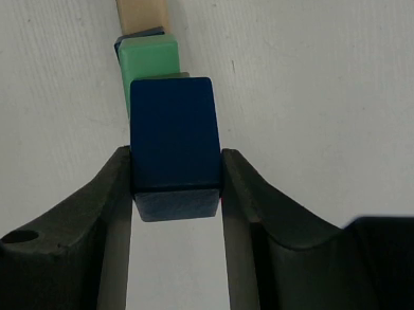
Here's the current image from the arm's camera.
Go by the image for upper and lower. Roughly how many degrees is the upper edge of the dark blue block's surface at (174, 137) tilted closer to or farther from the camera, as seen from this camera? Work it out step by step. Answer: Normal (right, down, forward): (0.09, -0.33, -0.94)
Result: Farther by 22°
